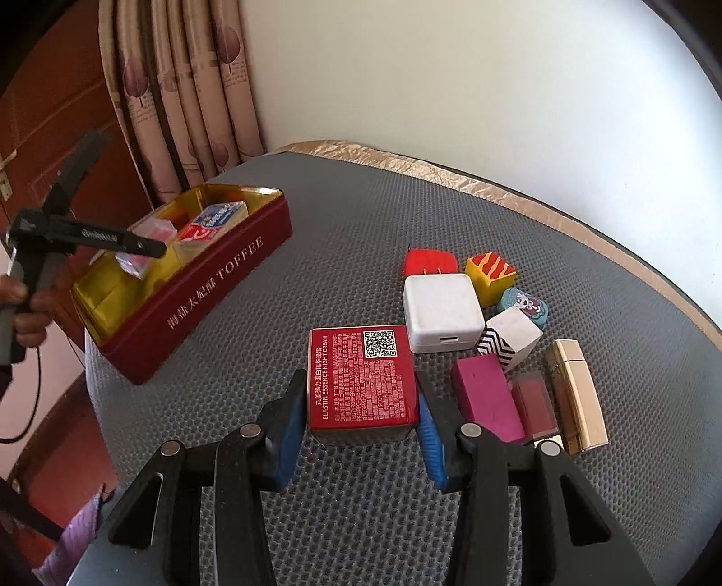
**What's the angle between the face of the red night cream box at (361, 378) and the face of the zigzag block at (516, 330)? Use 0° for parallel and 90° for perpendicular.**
6°

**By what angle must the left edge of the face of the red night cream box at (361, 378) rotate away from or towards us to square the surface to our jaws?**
turn it 4° towards us

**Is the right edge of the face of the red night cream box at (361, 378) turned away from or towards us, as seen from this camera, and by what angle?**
3° towards

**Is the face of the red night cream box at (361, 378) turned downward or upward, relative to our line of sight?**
up

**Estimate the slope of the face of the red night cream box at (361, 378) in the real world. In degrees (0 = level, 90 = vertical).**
8°

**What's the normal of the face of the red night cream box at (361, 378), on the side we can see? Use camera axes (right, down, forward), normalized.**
(-0.06, -0.61, -0.79)

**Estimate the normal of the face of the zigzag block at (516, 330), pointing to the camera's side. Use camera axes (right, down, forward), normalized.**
(-0.12, -0.68, -0.72)

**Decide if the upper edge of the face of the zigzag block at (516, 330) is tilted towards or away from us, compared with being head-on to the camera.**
away

